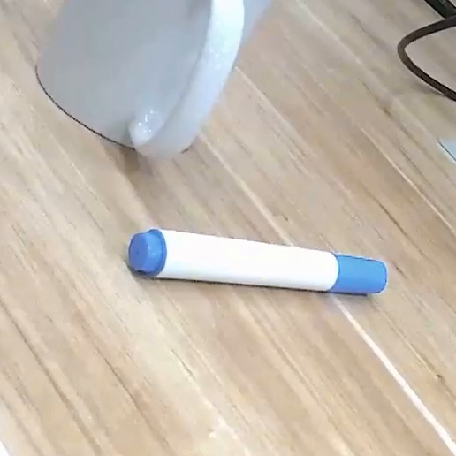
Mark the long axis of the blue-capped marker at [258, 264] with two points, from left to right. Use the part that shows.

[127, 249] and [387, 279]

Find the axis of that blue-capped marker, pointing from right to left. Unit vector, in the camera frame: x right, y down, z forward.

x=-0.78, y=-0.10, z=-0.61

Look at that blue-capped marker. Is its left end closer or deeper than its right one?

Closer

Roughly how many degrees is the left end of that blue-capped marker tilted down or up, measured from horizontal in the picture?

7° up

